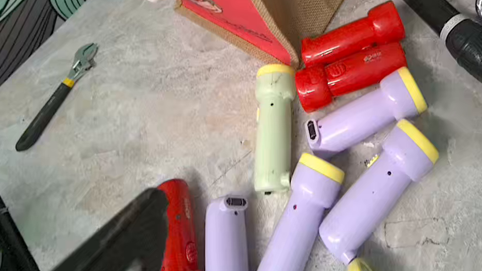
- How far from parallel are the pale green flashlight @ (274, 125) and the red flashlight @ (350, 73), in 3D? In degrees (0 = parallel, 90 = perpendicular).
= 76°
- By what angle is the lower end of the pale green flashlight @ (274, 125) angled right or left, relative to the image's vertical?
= 2° left
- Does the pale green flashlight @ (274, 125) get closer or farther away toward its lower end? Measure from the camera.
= closer
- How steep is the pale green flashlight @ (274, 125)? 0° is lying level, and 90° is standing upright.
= 6°
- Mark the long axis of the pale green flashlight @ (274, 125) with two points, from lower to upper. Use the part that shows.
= (272, 192) and (275, 64)
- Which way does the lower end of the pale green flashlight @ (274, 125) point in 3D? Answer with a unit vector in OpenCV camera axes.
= [-0.04, 0.98, -0.21]
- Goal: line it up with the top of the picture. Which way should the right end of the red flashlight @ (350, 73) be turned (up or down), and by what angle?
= turn it 23° down
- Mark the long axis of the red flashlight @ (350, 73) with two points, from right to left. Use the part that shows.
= (403, 50) and (298, 96)
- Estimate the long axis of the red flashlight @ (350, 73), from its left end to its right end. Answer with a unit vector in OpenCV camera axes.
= [0.85, -0.30, -0.43]
